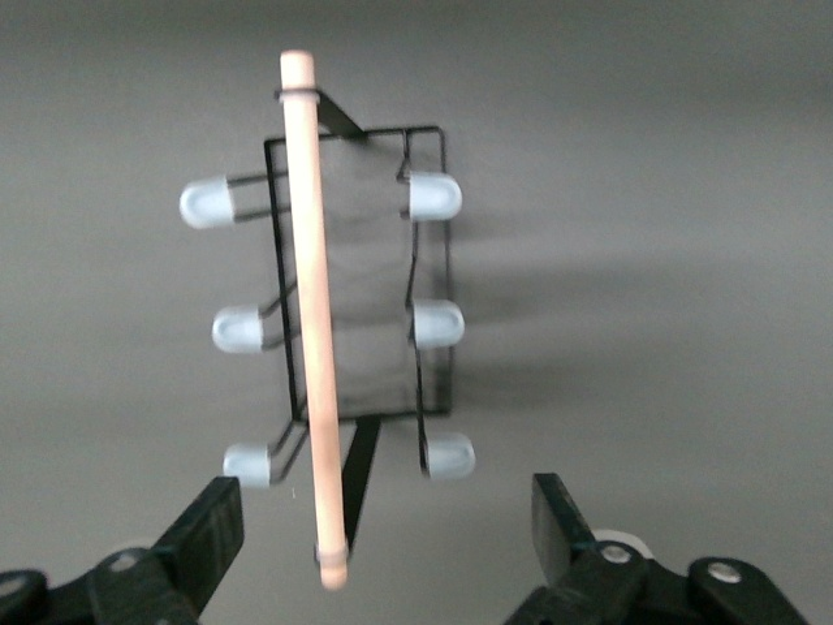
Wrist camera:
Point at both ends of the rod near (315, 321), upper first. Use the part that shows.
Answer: (296, 50) and (336, 589)
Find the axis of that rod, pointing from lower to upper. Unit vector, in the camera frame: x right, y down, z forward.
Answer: [-0.03, -0.98, -0.21]
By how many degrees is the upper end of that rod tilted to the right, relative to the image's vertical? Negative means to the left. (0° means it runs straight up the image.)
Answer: -4
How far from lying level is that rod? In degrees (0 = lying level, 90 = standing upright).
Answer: 1°
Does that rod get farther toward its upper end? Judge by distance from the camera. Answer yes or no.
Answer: no
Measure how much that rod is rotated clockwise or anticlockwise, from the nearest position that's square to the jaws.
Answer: 0°
